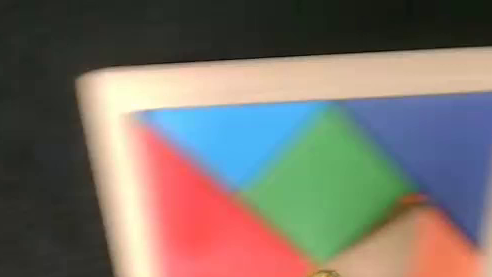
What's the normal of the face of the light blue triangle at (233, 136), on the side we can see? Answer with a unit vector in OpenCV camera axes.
[0.13, 0.26, -0.96]

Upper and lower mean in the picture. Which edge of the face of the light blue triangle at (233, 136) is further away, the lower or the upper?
Lower

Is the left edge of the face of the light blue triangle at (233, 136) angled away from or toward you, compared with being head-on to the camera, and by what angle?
Toward by 6°

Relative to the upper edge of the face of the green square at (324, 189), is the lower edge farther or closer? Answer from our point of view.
Farther

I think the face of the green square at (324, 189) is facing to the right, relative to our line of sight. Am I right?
Yes

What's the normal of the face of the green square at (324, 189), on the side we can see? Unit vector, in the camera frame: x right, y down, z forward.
[0.13, 0.25, -0.96]

